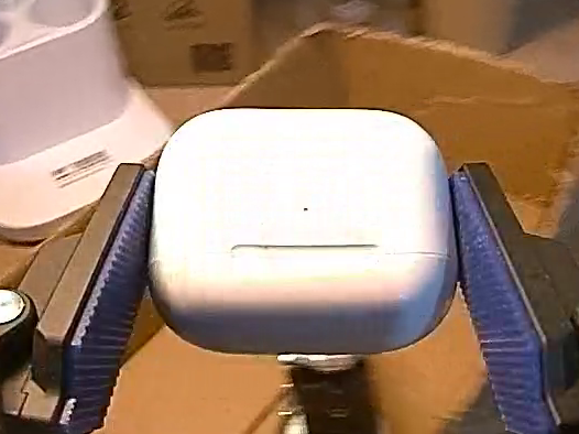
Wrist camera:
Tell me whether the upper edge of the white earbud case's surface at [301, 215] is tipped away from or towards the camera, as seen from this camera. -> away from the camera
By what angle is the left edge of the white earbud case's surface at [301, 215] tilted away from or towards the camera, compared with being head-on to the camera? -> 1° away from the camera
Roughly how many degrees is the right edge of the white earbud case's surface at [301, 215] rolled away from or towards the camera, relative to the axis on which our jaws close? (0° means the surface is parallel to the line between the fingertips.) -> 1° towards the camera
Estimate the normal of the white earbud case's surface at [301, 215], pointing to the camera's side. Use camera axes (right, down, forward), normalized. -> (-0.03, -0.42, -0.91)
